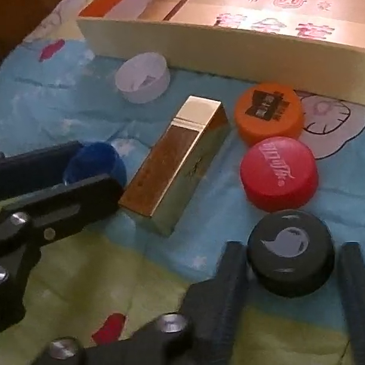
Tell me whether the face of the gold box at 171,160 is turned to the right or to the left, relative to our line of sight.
Left.
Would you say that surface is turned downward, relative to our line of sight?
No.
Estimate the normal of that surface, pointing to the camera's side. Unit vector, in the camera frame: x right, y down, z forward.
(-0.32, -0.52, -0.80)
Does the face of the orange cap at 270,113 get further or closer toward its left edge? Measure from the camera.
Further.
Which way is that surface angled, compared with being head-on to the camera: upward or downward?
Up.
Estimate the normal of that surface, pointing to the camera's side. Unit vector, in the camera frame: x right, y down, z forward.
(-0.34, -0.44, -0.83)
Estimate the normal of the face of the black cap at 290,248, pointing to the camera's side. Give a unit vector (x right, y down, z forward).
(-0.34, -0.55, -0.76)
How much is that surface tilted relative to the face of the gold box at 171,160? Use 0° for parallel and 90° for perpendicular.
3°.
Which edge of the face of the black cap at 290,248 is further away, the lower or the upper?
Upper.
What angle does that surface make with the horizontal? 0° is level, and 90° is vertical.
3°.
